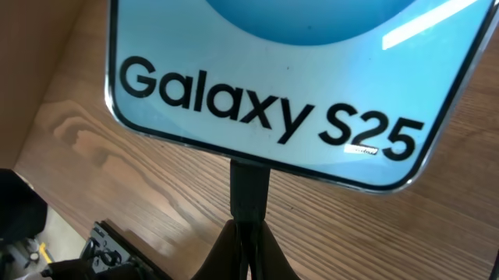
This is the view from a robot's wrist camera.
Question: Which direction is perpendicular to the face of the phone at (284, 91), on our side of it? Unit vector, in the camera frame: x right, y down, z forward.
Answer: (-0.16, 0.22, -0.96)

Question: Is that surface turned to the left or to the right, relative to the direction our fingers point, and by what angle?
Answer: left by 10 degrees

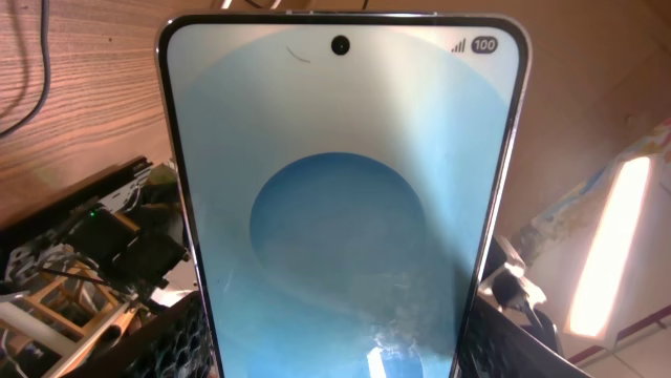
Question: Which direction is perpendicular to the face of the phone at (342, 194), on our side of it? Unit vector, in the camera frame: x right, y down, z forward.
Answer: (-0.03, 0.39, -0.92)

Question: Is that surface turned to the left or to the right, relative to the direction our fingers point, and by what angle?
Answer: left by 2 degrees

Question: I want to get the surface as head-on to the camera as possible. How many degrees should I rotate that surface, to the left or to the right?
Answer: turn it right by 1 degree

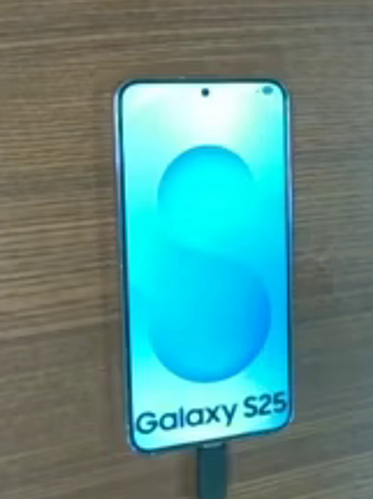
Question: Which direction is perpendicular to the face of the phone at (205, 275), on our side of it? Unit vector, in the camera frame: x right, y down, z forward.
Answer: (0.25, 0.15, -0.96)

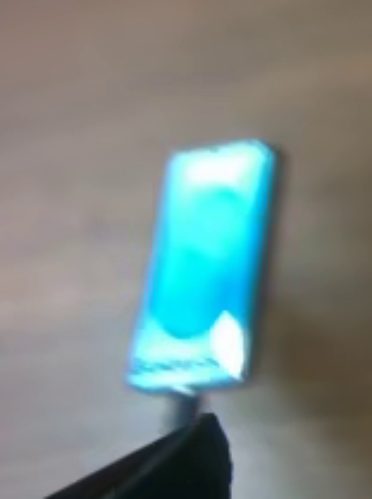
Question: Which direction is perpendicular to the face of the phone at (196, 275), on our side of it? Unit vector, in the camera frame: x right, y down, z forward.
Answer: (-0.63, -0.35, -0.69)

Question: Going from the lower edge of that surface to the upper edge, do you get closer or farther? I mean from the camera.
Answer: farther

